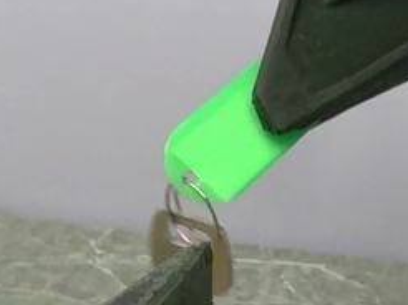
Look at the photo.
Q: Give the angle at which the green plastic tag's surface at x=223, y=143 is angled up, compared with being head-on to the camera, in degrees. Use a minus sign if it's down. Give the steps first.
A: Normal (right, down, forward): (0.10, -0.35, -0.93)
Result: 22
